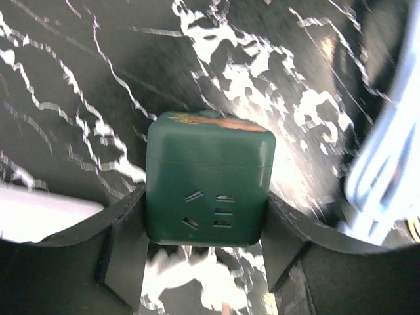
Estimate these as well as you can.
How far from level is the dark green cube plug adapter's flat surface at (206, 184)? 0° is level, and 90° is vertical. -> 2 degrees
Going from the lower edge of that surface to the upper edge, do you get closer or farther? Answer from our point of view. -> closer
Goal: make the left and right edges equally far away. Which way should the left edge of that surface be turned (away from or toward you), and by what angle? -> turn it 2 degrees away from me
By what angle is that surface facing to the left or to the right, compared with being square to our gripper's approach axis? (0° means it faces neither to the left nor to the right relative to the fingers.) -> 3 degrees to the right
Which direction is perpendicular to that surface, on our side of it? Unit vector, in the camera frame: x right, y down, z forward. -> (0.05, 0.26, -0.96)
